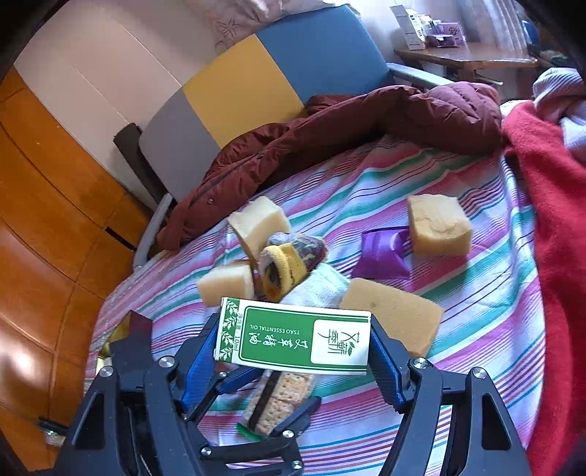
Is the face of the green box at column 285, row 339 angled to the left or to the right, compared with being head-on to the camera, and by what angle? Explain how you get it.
Normal (right, down, forward): (-0.06, -0.43, -0.90)
Result: to the left by 5°
